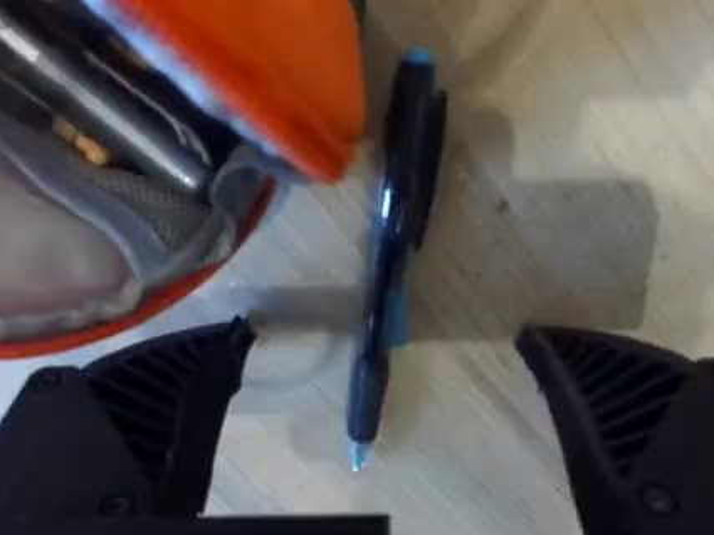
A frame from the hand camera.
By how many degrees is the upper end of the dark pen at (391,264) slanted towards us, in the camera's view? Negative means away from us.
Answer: 27
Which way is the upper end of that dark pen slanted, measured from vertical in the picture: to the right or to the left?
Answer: To the right.
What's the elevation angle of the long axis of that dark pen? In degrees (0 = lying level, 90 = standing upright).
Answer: 1 deg.
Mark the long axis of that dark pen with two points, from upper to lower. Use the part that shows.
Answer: (430,51) and (354,470)
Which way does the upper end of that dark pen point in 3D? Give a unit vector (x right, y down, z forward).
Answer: (0.14, -0.89, -0.42)
